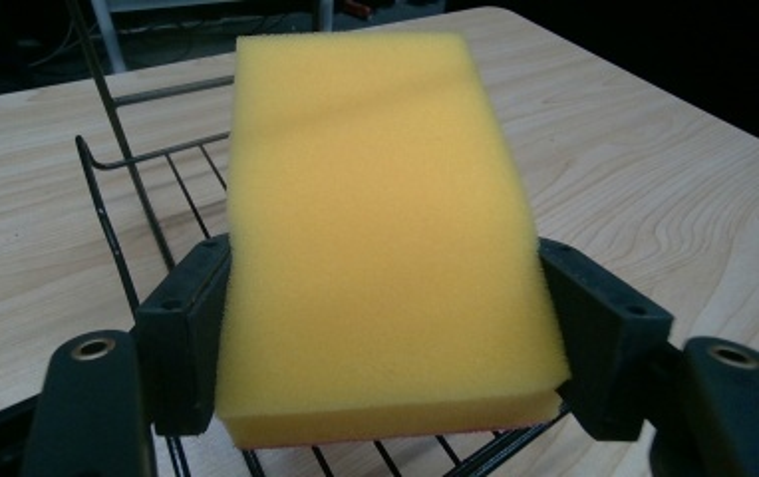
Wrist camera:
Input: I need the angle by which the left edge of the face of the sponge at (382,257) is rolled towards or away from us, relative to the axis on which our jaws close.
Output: Away from us by 1°.
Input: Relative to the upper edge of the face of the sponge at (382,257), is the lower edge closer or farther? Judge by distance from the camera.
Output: Closer.
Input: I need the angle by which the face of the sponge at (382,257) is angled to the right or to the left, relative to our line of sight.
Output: To the right by 5°.
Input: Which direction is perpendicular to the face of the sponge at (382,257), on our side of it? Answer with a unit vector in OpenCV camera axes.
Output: x=0.07, y=-0.49, z=-0.87
